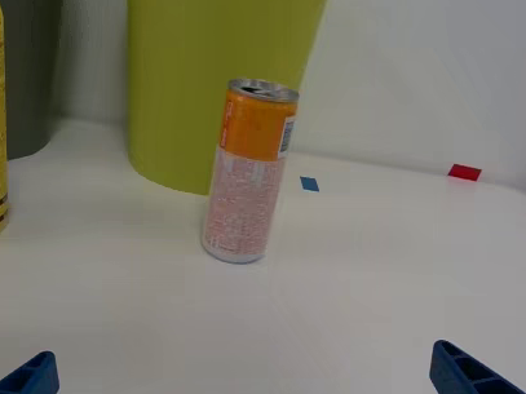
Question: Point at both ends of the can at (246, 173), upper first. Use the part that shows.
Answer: (262, 80) and (232, 263)

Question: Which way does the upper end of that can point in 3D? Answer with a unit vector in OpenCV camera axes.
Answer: x=0.16, y=-0.89, z=-0.42

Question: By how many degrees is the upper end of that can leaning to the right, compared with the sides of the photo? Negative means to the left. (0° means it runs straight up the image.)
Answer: 9

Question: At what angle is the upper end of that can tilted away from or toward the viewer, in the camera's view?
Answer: 23 degrees toward.

